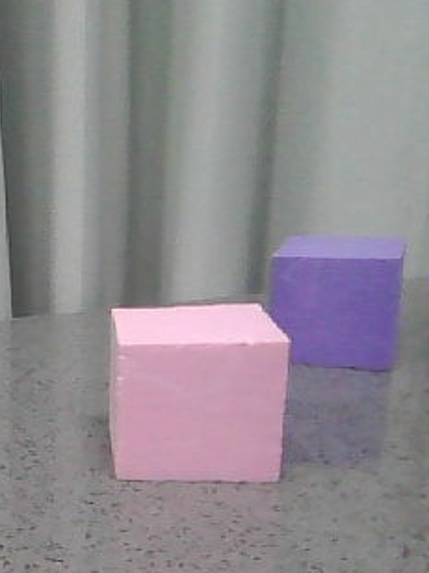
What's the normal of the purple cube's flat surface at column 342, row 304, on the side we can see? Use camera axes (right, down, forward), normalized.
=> (-0.21, 0.22, -0.95)
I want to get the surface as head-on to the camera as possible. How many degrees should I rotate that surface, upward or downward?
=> turn it 14 degrees up
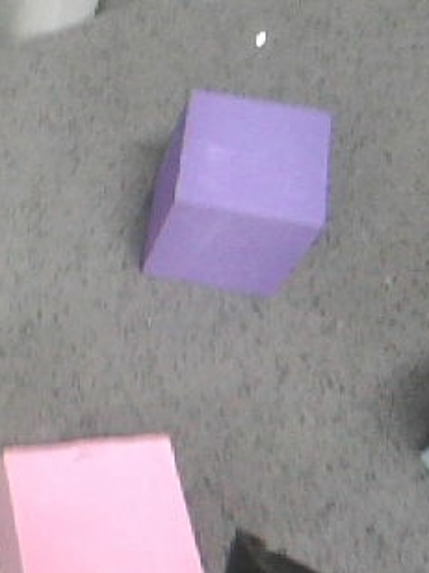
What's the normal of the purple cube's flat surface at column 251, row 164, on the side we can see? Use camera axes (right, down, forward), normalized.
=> (0.29, -0.49, -0.82)
